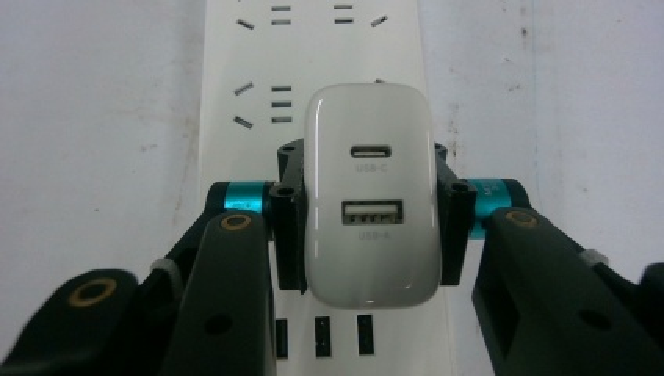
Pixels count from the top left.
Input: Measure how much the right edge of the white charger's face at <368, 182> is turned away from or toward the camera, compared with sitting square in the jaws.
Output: 3 degrees toward the camera
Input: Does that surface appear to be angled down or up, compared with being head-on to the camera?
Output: Up
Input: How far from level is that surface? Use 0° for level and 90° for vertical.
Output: 4 degrees
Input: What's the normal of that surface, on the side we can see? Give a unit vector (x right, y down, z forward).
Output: x=-0.04, y=-0.23, z=-0.97
